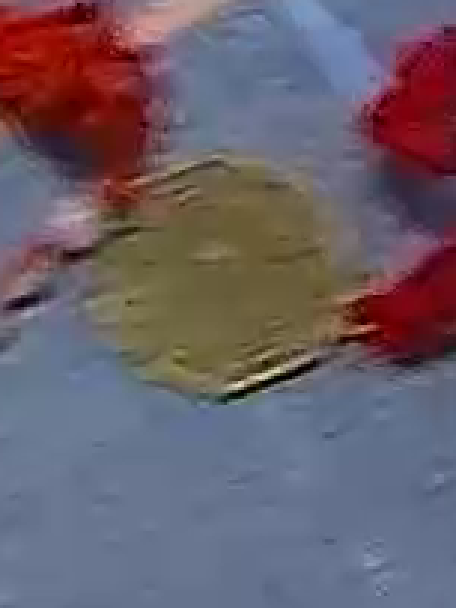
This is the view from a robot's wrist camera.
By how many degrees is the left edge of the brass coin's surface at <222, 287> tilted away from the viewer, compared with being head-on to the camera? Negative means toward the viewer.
-5

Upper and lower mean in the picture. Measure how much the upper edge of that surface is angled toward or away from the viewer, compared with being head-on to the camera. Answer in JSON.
{"direction": "away", "degrees": 19}

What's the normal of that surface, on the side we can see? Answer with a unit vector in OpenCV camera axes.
x=0.09, y=-0.32, z=-0.94

